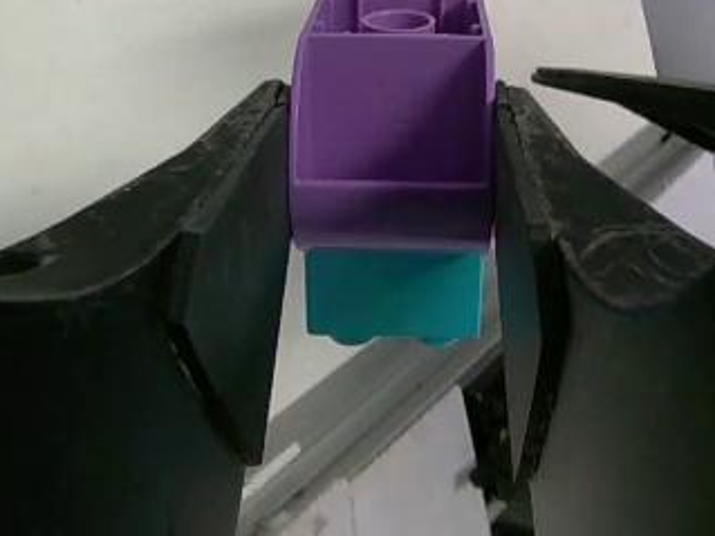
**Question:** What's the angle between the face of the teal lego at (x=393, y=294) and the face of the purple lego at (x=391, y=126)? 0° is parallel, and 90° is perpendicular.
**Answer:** 30°.

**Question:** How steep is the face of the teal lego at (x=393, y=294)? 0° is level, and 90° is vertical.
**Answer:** 58°.

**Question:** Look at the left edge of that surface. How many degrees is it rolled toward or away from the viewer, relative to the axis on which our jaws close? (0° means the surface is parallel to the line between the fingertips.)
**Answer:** 0°.

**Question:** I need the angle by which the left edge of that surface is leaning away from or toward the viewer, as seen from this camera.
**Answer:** 4° away from the viewer.

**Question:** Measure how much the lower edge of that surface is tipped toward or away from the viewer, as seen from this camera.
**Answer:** 38° away from the viewer.

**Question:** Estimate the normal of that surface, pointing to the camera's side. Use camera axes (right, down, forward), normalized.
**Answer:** x=-0.08, y=0.59, z=-0.80

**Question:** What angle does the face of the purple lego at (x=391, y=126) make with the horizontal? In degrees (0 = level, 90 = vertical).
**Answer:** 48°.

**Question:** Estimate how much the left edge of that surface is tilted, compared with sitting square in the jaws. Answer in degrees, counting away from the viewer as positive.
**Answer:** -3

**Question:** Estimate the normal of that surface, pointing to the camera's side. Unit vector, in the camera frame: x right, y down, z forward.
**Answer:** x=-0.03, y=0.12, z=-0.99

